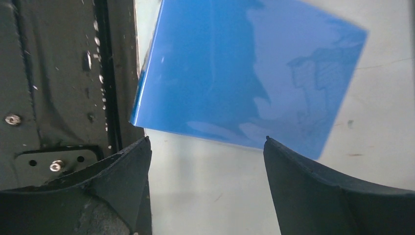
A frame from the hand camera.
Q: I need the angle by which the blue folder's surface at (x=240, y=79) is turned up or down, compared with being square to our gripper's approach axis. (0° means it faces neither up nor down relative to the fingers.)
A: 39 deg up.
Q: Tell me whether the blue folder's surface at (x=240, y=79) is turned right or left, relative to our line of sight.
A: Right.
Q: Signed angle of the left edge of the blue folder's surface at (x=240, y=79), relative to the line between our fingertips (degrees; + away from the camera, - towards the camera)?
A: -17
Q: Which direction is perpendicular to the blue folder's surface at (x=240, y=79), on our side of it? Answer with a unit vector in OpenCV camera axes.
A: x=0.29, y=0.20, z=-0.94
